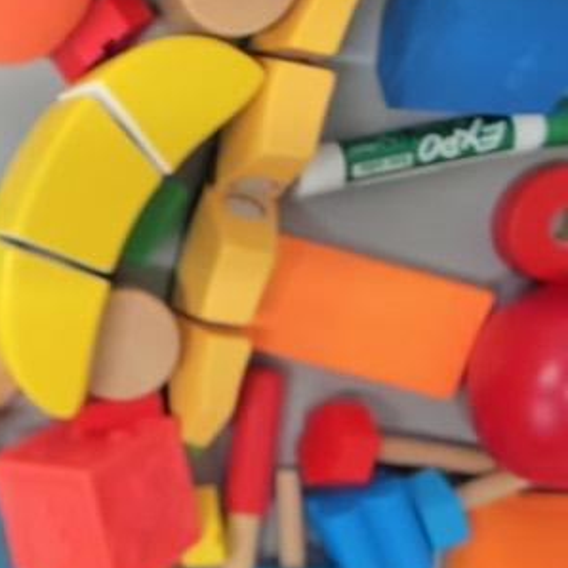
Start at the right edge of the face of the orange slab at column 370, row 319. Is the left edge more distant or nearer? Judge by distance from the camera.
nearer
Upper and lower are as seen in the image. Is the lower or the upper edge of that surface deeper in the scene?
lower
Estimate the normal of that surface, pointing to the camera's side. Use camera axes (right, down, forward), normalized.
x=0.34, y=0.17, z=-0.93
